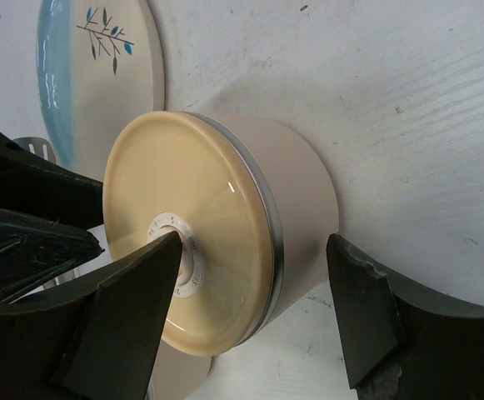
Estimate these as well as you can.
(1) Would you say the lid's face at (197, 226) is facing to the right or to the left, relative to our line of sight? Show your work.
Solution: Normal (right, down, forward): [-0.65, 0.15, -0.75]
Result: left
